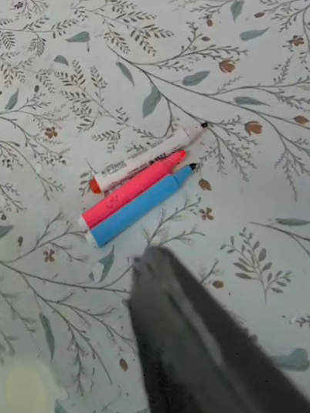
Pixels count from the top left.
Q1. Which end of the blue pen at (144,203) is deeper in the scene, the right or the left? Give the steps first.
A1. Ends: right (197,164); left (92,241)
Axis, left to right (right, down, forward): x=0.80, y=-0.57, z=0.18
Result: Right

